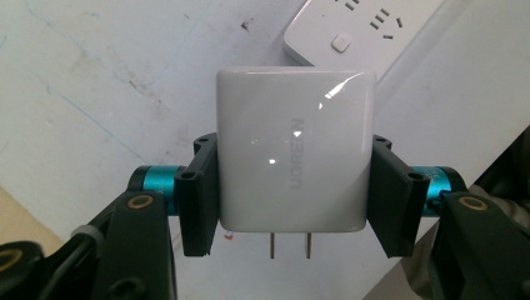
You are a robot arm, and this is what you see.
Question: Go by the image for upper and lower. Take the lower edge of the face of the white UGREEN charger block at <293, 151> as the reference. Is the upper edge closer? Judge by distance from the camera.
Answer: yep

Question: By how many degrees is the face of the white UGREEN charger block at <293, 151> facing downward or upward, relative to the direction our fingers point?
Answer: up by 9°

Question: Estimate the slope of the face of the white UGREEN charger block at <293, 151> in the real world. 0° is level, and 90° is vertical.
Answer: 6°

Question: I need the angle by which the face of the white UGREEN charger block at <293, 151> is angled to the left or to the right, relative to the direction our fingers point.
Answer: left by 1°

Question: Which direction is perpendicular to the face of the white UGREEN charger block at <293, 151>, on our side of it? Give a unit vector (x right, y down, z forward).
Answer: (-0.02, 0.15, -0.99)

